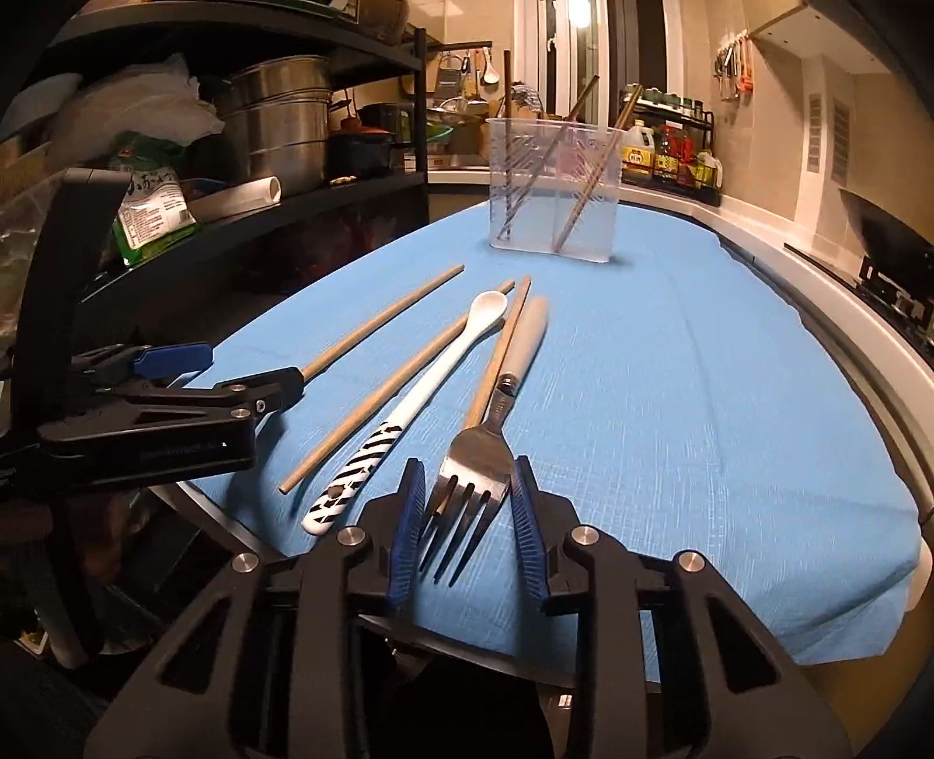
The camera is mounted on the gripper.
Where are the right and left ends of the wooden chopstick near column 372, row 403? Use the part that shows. column 468, row 316 and column 280, row 492
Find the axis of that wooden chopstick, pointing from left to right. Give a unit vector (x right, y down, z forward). (0.45, -0.53, 0.72)
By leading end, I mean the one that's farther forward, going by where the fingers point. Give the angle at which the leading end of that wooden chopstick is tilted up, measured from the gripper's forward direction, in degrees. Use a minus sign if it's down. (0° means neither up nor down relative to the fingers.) 22
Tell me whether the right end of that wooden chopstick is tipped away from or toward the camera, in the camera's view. away from the camera
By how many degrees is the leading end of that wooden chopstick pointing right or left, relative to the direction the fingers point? 29 degrees right
